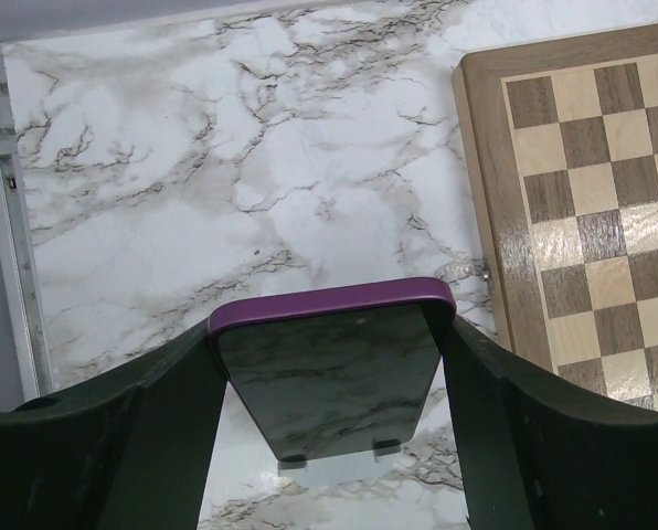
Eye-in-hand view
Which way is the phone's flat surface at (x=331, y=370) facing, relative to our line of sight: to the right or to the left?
To the right

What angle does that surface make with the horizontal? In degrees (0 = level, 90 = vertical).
53°

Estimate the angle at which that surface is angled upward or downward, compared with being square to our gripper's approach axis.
Downward by 2°

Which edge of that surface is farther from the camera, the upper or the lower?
The lower edge

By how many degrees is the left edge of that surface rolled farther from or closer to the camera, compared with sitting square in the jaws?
Closer to the camera by 8°

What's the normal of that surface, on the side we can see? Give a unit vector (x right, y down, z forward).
(0.09, 0.77, -0.63)

